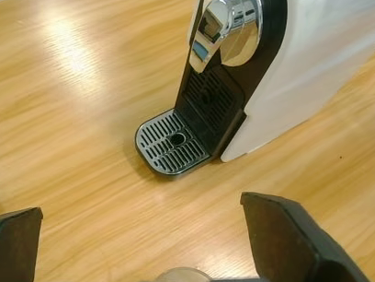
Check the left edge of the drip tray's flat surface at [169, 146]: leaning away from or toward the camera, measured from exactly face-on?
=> toward
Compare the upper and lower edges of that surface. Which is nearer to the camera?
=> lower
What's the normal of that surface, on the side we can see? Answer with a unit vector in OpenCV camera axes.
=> (0.26, -0.54, -0.80)
